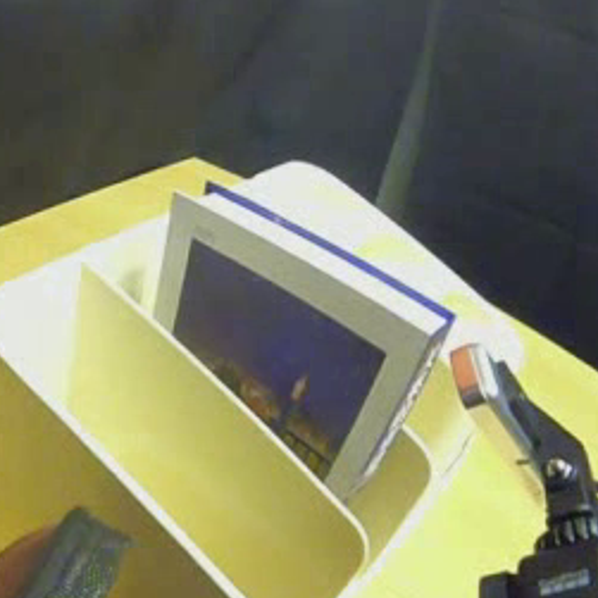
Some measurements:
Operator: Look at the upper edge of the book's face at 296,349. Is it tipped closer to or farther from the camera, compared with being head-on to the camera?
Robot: Closer.
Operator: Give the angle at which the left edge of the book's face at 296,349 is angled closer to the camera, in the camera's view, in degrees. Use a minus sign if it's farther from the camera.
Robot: -35
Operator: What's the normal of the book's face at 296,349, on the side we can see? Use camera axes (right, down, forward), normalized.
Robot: x=-0.53, y=0.32, z=-0.79
